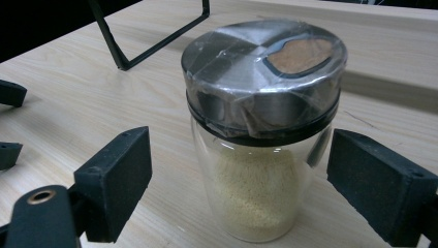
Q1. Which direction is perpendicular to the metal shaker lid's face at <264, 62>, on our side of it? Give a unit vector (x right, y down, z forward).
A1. [-0.12, -0.68, -0.72]

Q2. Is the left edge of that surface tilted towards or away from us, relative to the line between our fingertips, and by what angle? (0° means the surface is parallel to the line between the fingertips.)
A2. away by 8°

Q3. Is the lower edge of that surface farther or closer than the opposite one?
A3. closer

